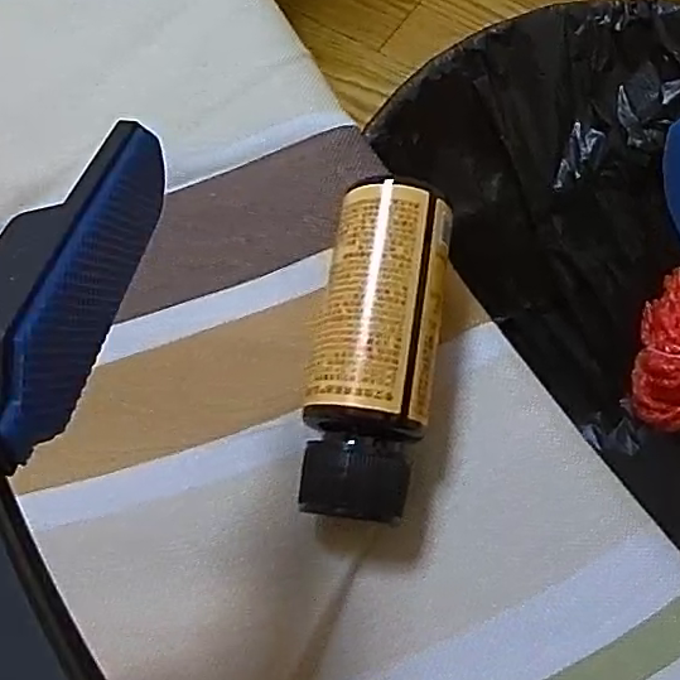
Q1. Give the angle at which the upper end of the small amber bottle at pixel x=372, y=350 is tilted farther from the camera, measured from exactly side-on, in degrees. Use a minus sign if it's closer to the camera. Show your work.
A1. Ends: upper x=392, y=177; lower x=352, y=521
Axis, lower to upper (right, down, forward): x=0.13, y=-0.96, z=0.23
Result: 14

